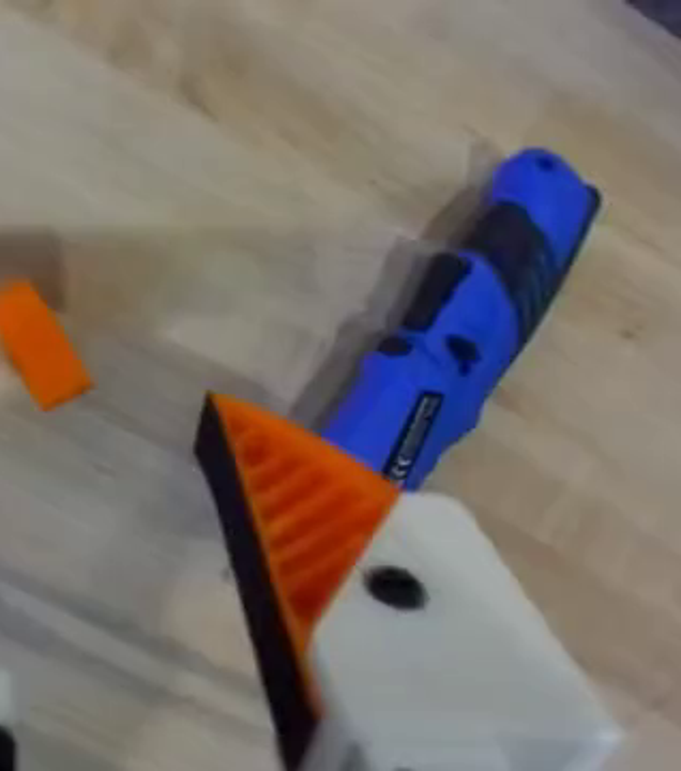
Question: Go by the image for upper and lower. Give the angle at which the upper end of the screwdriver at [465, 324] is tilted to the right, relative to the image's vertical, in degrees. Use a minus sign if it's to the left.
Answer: 34

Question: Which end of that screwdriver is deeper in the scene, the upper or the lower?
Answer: the upper end

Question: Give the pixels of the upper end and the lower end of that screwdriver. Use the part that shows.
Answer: [575, 161] and [368, 467]

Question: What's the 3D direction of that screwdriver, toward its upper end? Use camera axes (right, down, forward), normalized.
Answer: [0.52, -0.83, 0.21]

